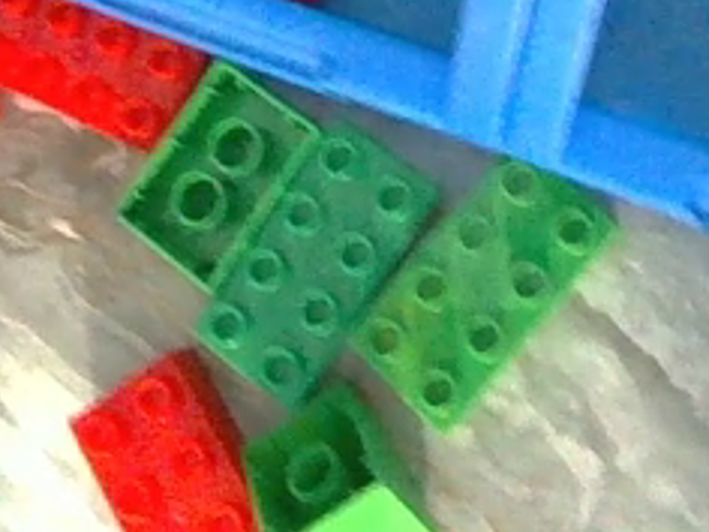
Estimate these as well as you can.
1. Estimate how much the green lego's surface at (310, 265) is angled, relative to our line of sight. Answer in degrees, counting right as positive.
-12
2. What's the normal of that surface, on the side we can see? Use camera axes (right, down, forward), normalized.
[-0.17, 0.02, -0.98]
